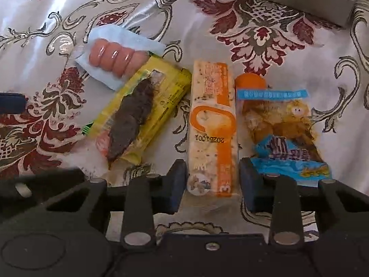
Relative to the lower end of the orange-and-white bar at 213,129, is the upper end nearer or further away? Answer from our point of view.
Further away
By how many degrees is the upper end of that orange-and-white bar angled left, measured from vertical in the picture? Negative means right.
-2
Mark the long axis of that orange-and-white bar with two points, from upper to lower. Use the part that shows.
215,61 and 211,196
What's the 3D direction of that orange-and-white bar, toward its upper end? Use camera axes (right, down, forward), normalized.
[0.09, -0.84, 0.54]
